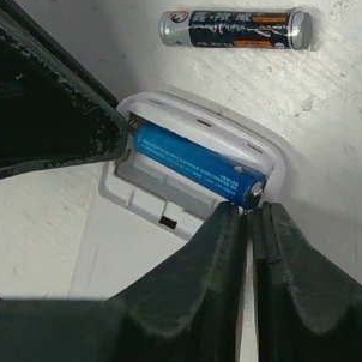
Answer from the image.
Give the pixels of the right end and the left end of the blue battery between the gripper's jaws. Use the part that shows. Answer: [258, 195] and [134, 130]
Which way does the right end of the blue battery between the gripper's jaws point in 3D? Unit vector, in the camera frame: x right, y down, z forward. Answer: [0.83, 0.45, -0.32]
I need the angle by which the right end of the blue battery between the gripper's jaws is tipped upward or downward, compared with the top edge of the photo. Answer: down by 27 deg
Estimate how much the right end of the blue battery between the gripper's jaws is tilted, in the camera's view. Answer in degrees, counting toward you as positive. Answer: 18
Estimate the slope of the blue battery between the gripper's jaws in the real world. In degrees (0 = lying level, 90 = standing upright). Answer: 2 deg
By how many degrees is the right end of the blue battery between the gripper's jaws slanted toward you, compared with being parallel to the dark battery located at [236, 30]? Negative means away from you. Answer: -8
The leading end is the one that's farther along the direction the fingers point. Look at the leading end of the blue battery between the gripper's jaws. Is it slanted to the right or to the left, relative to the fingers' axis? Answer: left
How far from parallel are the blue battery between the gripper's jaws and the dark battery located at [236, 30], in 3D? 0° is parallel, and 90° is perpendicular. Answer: 20 deg
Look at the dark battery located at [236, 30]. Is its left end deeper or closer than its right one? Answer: deeper
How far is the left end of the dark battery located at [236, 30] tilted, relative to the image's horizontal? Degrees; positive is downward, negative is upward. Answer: -2
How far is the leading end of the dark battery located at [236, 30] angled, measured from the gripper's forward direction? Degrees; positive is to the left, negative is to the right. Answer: 73
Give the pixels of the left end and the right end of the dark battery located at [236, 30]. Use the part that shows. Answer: [159, 28] and [312, 32]
